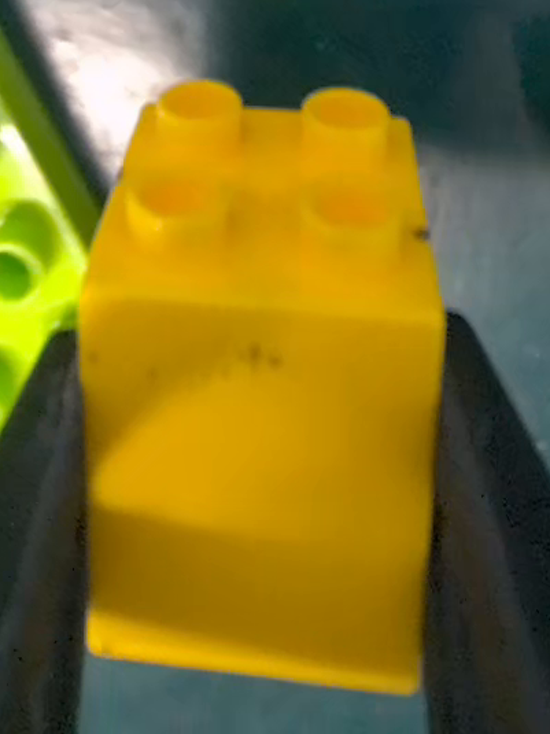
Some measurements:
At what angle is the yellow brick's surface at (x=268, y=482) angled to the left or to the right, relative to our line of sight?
To the left by 3 degrees.
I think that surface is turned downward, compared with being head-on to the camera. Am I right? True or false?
True.
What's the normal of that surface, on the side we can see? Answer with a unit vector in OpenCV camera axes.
x=-0.03, y=0.56, z=-0.83
